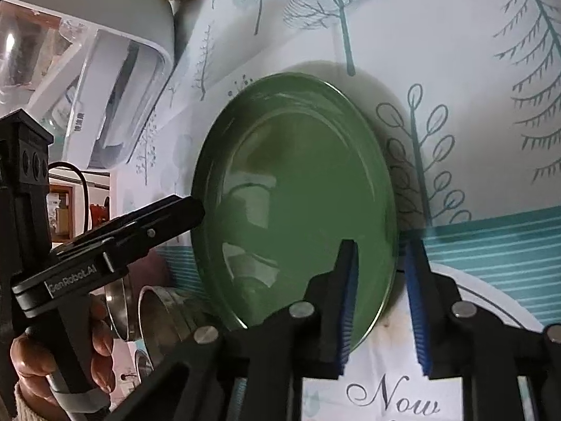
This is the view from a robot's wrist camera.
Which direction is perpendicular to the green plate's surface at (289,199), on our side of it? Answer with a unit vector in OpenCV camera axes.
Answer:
(-0.71, 0.03, -0.70)
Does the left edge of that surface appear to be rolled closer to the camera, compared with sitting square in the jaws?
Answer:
No.
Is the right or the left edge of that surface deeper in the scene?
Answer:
The left edge.
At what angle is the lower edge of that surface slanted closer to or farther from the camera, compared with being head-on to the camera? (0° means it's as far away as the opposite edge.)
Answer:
0 degrees.
